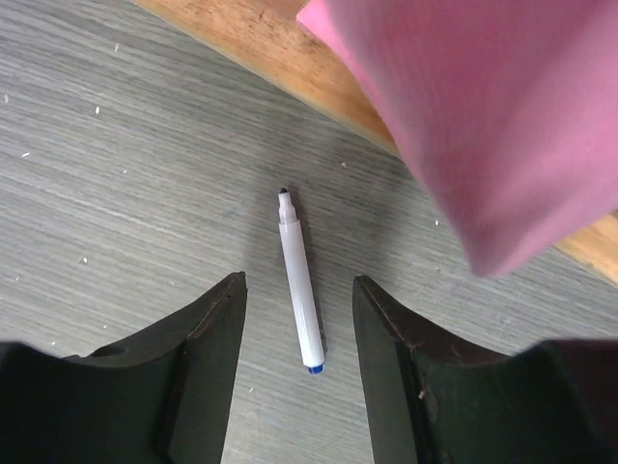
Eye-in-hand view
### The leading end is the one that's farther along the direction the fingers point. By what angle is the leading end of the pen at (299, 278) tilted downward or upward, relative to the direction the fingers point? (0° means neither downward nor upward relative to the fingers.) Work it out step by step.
Ends: upper (282, 188); lower (317, 373)
Axis, lower to upper (right, down, forward): [-0.17, -0.96, -0.20]
Fingers: [-0.01, -0.76, 0.65]
Result: 52 degrees up

